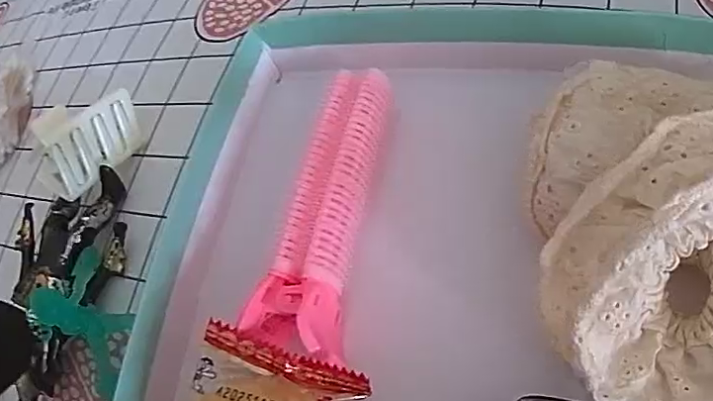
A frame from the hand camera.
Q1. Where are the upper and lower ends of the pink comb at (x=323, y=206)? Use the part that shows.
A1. (x=367, y=67) and (x=286, y=347)

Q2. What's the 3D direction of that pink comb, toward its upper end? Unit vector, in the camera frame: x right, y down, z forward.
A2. (0.24, -0.88, 0.41)

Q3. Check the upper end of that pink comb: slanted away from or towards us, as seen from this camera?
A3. away from us

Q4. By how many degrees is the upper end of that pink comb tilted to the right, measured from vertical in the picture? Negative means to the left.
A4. 16

